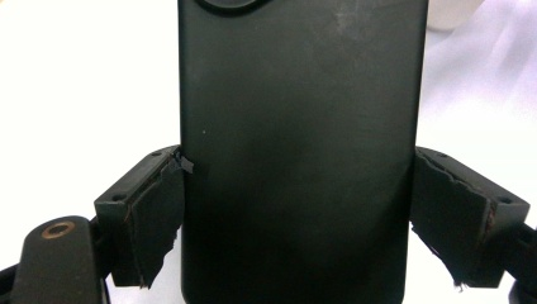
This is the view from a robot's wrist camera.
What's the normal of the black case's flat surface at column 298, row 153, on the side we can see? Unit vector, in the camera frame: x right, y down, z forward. (-0.05, 0.09, -0.99)
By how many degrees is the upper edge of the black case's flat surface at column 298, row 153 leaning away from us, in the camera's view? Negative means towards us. -6
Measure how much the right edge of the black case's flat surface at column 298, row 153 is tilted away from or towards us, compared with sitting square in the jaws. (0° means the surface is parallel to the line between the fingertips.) towards by 3 deg
